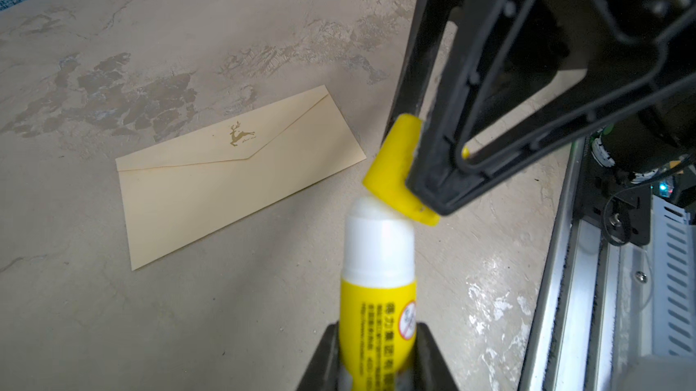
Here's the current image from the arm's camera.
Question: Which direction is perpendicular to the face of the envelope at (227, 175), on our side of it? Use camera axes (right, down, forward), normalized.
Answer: [0.00, -0.38, -0.92]

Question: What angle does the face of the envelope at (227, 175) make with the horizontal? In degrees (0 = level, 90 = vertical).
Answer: 0°.

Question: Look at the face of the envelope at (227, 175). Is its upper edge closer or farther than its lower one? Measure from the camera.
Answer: Farther.

